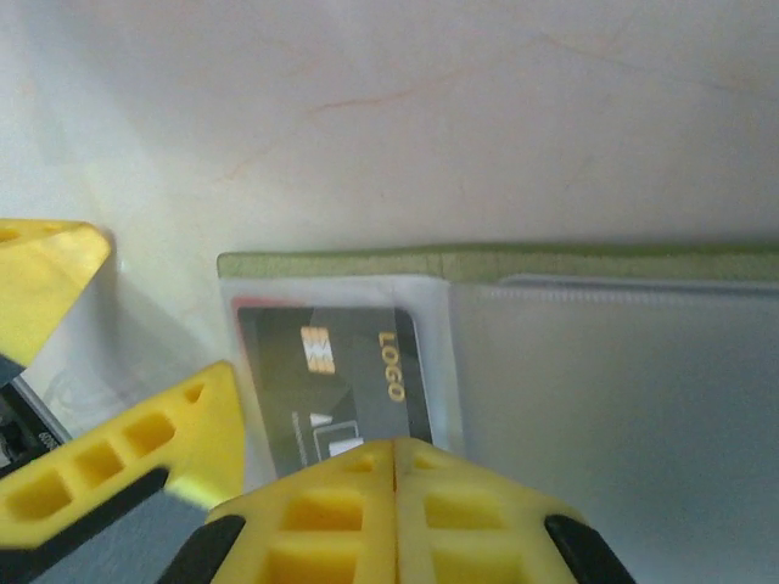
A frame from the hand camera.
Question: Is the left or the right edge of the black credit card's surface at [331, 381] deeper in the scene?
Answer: The left edge

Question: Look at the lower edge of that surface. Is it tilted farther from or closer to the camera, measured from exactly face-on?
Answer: Farther from the camera

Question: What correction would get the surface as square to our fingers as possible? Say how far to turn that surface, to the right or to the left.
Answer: Turn it to the right by 36 degrees

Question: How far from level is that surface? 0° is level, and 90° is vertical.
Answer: 1 degree

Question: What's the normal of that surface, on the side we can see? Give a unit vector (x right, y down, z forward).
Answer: (-0.59, 0.26, -0.77)

